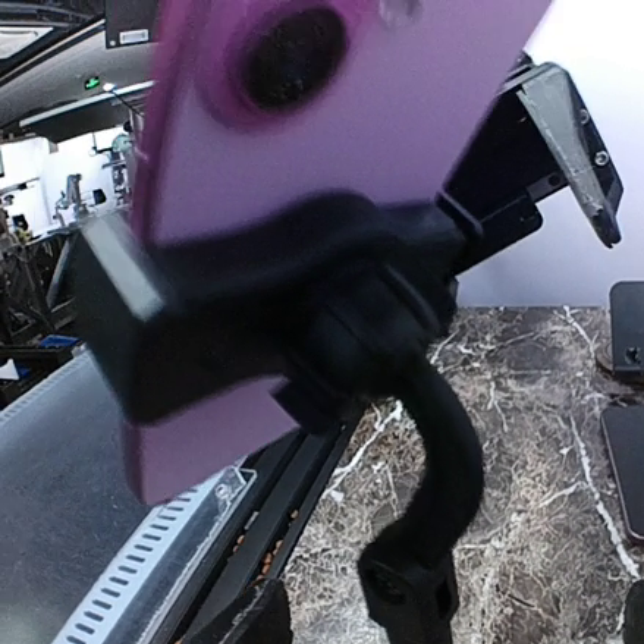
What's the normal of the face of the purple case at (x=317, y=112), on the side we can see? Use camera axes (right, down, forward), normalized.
x=0.62, y=0.60, z=-0.51
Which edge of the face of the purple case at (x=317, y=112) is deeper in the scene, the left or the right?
right
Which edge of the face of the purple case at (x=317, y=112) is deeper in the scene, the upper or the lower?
lower
